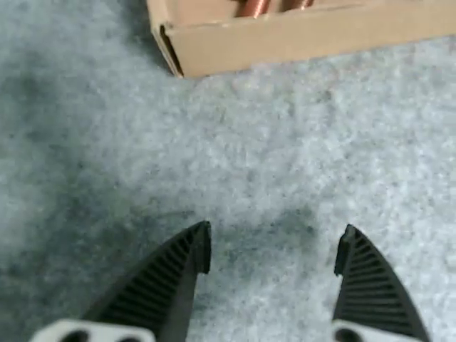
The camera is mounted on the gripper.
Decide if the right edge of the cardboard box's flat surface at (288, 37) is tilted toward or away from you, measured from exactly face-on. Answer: Away from me.
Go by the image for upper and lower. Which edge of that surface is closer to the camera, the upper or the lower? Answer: The upper edge.
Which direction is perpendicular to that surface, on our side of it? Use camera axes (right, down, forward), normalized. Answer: [0.16, 0.98, -0.10]
